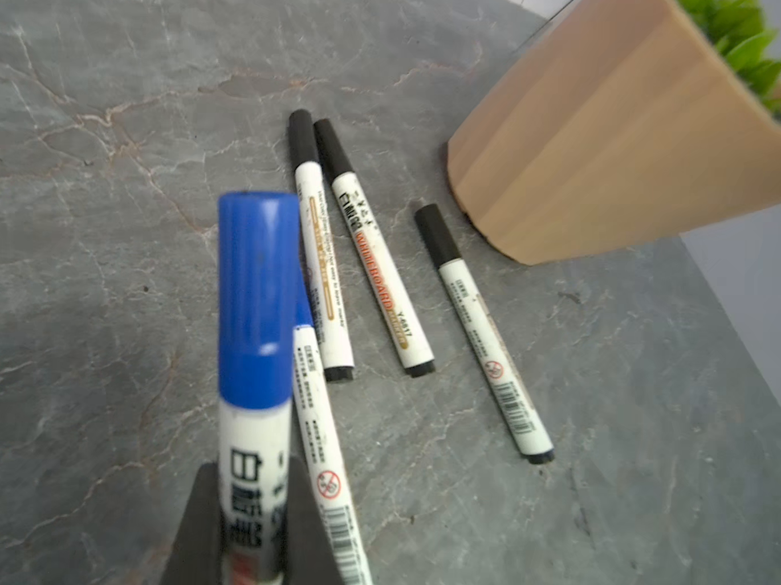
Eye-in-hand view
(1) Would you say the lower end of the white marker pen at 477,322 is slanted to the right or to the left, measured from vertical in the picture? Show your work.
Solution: Ends: lower 544,463; upper 422,207
Result: to the right
